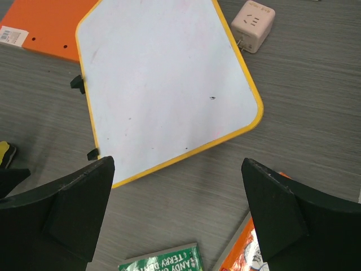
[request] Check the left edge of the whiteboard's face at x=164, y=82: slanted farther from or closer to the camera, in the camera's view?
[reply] Farther.
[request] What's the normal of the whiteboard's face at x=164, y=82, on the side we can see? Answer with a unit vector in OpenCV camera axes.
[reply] (-0.56, -0.06, -0.83)
